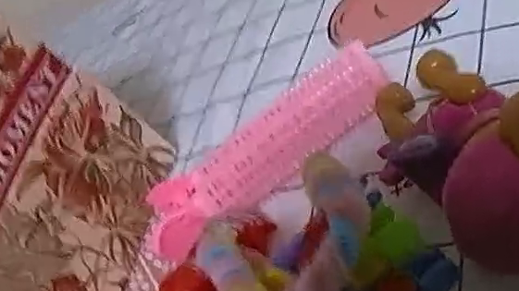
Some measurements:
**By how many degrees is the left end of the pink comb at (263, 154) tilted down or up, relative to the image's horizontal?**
Down by 36 deg

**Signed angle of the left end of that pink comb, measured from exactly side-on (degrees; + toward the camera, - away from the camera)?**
-12

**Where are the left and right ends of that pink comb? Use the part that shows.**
(147, 244) and (384, 71)

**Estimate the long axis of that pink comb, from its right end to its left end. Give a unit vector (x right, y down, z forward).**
[-0.80, 0.56, 0.20]

